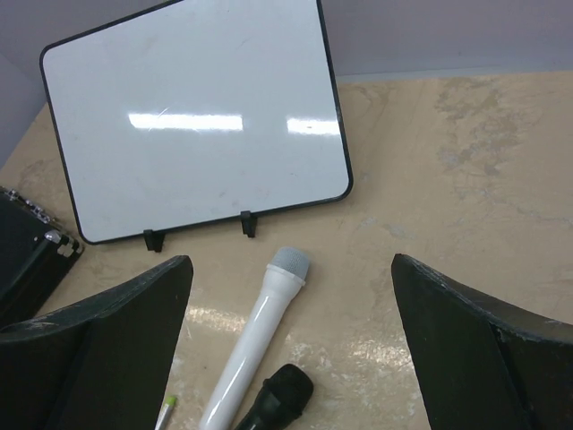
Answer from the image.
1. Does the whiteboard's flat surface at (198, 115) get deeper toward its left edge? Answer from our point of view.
yes
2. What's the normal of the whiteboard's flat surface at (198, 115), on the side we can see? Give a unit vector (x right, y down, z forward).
x=-0.24, y=0.11, z=-0.97
